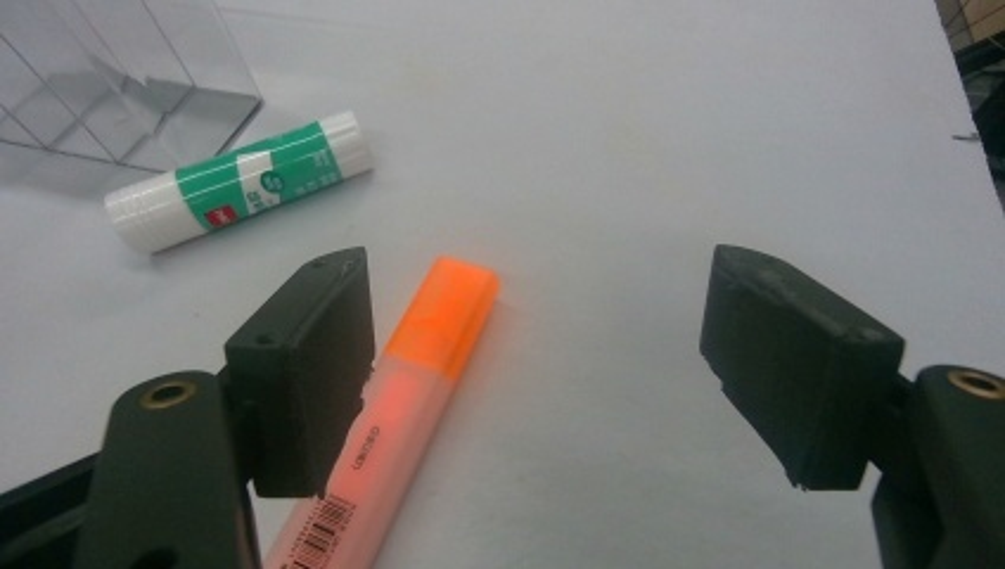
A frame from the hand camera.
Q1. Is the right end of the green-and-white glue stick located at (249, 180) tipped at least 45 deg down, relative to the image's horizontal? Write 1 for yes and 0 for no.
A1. 0

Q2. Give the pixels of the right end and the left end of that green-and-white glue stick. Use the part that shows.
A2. (363, 136) and (117, 232)

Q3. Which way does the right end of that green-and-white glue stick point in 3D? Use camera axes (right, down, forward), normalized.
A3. (0.88, -0.42, 0.22)

